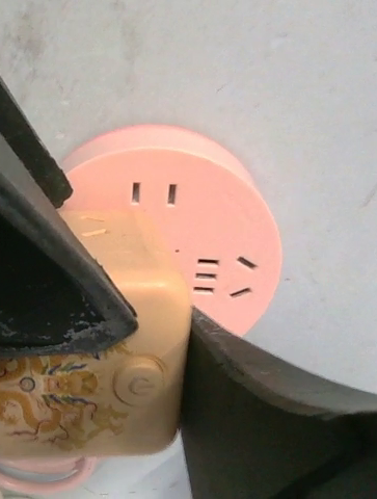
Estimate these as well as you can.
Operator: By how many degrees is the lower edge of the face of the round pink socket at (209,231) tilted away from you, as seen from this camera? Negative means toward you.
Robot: 26
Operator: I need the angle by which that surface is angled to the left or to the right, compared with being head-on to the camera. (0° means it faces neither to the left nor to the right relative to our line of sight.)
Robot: 14 degrees to the right
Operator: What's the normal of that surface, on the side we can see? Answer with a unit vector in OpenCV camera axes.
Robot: [0.17, 0.46, -0.87]
